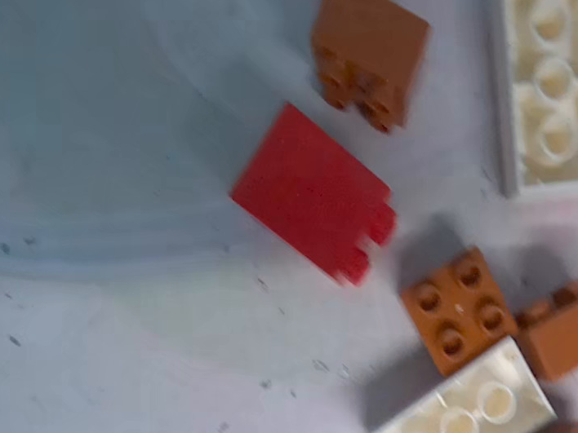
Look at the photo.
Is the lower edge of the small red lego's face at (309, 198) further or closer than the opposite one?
closer
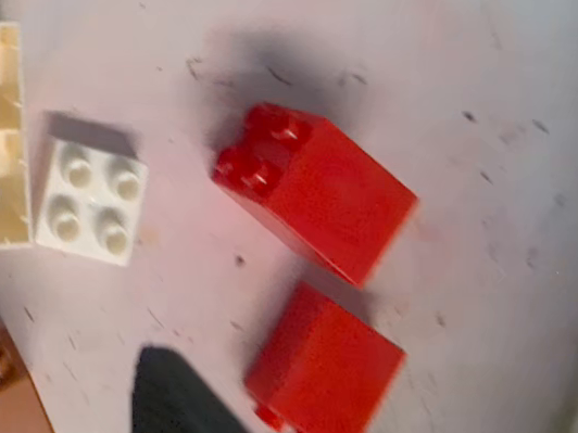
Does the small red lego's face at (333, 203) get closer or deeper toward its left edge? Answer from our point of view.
closer
